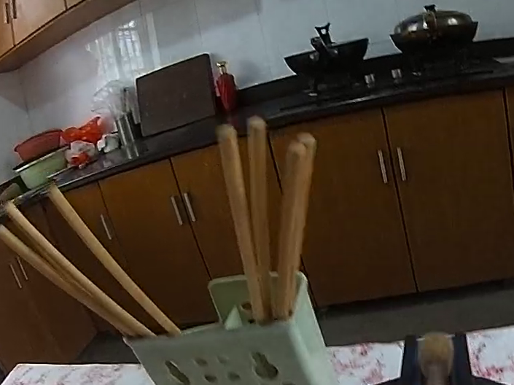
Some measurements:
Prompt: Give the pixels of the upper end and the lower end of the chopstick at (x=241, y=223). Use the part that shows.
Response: (x=226, y=123) and (x=263, y=322)

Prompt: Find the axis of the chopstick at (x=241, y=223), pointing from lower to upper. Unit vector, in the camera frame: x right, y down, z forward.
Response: x=-0.11, y=-0.76, z=-0.64

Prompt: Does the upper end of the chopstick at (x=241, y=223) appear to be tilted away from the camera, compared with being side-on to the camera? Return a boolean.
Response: false

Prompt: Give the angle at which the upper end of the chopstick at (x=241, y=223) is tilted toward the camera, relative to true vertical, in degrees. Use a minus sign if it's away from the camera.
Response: 26

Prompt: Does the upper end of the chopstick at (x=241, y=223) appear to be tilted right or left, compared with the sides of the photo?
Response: left

